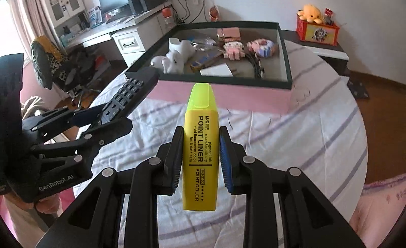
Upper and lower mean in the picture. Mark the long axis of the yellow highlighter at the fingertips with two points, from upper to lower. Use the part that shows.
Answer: (202, 83) and (199, 210)
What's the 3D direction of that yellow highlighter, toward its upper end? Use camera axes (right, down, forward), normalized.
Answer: [0.02, -0.94, 0.33]
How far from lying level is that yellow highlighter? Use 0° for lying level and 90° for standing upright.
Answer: 16 degrees
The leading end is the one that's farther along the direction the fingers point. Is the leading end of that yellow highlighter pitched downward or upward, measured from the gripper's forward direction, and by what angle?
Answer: 44 degrees up
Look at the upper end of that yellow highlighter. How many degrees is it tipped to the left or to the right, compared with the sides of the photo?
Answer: 1 degree right
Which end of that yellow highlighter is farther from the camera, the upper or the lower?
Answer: upper
